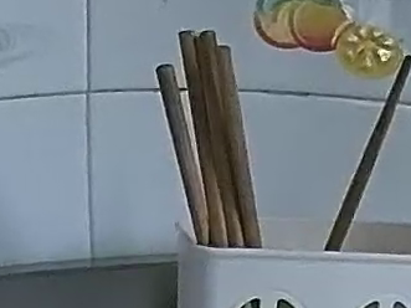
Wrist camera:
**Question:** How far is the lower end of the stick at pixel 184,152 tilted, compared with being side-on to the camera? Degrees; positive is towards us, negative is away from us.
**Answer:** -31

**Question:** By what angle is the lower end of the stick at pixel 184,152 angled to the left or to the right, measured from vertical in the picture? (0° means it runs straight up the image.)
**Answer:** to the right by 13°

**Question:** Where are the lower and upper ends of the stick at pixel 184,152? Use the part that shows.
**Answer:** 204,242 and 163,64

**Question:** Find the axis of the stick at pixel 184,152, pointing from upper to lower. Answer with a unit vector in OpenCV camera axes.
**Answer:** (0.17, 0.84, 0.52)

